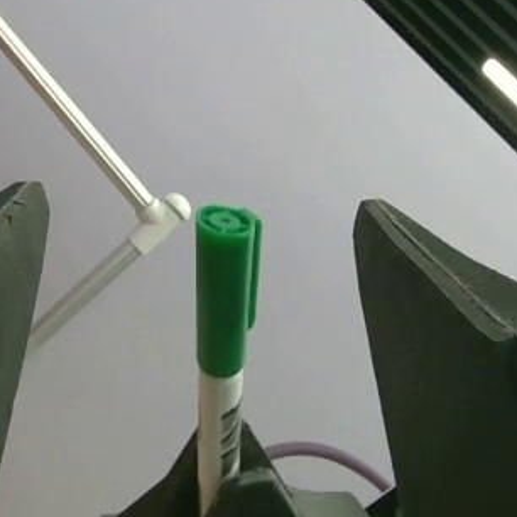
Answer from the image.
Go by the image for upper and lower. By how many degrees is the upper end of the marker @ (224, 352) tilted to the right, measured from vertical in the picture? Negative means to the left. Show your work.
Ends: upper (232, 207); lower (215, 515)
Result: 3

